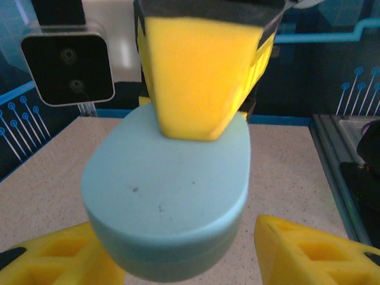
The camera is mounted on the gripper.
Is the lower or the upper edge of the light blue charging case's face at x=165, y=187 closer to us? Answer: the lower edge
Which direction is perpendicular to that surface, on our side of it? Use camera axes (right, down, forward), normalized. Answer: (0.01, -0.74, -0.68)
